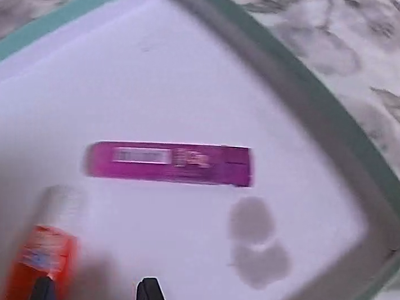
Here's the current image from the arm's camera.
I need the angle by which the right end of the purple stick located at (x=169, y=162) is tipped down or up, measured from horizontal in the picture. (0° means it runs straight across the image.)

down by 3°

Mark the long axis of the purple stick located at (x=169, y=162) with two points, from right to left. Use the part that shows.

(x=253, y=167) and (x=84, y=159)

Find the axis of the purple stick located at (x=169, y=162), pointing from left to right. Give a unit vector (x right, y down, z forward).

[1.00, 0.04, 0.00]

